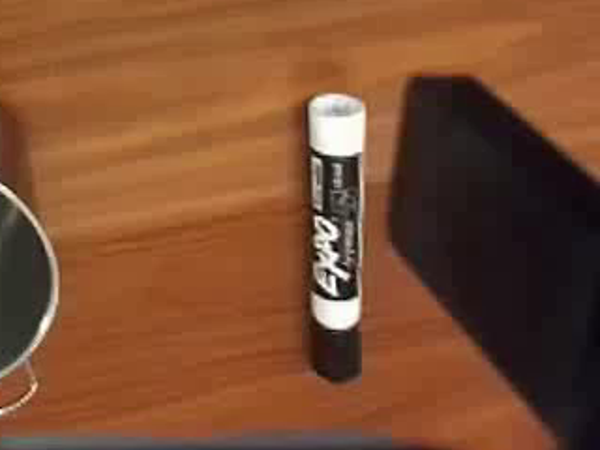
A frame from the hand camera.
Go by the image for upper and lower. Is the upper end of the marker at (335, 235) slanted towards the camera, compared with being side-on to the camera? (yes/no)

Yes.

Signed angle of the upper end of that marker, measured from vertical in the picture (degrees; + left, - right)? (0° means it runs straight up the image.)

0

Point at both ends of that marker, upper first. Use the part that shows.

(336, 95) and (335, 381)

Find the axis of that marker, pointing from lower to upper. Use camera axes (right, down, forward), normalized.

(0.02, -0.81, -0.59)

